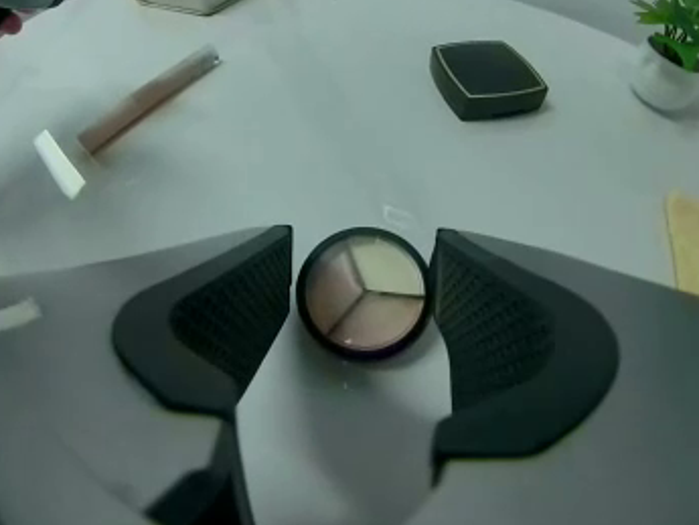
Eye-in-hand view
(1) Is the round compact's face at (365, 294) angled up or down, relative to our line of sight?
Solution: up
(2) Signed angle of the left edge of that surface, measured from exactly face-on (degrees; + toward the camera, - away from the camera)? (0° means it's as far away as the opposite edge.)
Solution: -1
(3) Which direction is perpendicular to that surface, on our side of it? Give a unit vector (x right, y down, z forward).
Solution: [-0.05, -0.28, -0.96]
